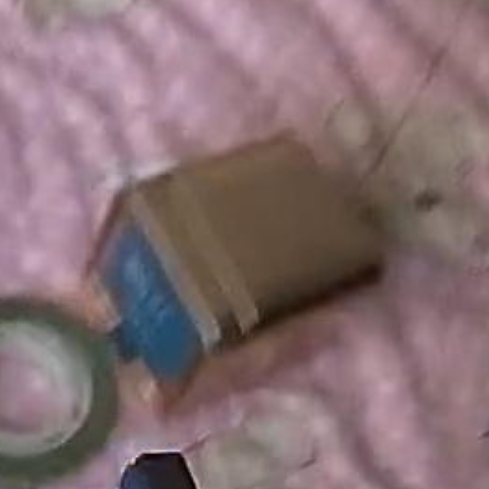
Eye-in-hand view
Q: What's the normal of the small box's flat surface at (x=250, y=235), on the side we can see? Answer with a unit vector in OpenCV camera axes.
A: (0.32, -0.49, -0.81)
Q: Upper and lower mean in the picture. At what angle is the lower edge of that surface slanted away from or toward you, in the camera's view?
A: 32° toward me
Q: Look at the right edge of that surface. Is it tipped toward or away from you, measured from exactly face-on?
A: Away from me
